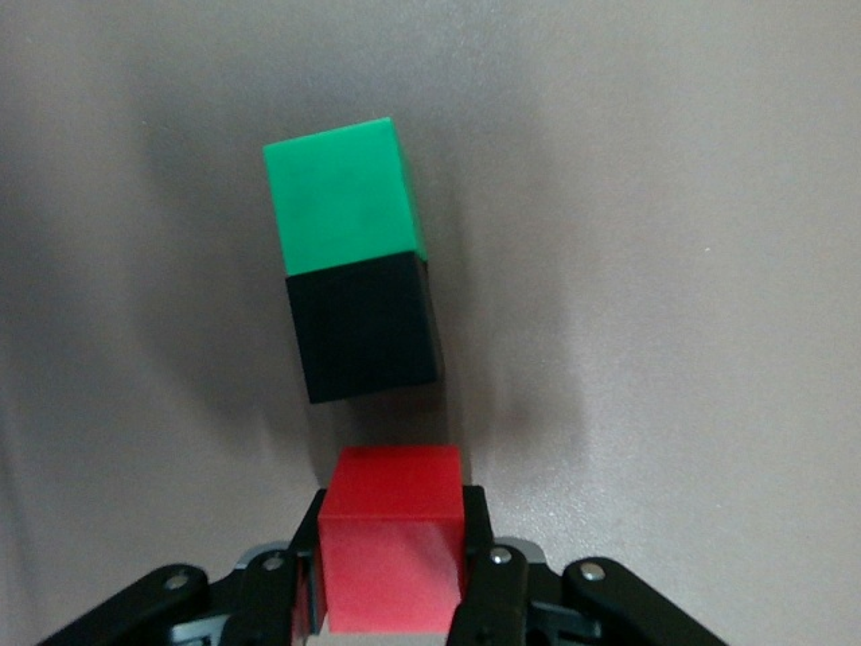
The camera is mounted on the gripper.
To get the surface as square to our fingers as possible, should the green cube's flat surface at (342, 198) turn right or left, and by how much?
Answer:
turn it right by 5°
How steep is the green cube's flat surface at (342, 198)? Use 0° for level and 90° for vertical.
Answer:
5°
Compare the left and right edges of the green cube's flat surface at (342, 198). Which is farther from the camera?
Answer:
the left edge
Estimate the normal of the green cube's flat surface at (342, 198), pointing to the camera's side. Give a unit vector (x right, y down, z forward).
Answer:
[-0.08, -0.03, -1.00]
